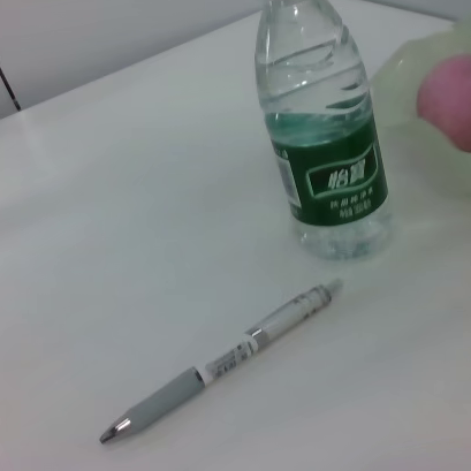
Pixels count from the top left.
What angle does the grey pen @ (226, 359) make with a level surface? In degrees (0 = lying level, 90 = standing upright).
0 degrees
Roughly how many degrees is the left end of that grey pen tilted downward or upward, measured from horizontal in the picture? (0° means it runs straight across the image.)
Downward by 34 degrees
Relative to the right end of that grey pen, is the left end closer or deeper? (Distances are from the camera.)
Closer
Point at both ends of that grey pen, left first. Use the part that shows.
(102, 444) and (341, 281)
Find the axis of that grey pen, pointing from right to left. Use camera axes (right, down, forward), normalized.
x=-0.81, y=0.49, z=-0.33
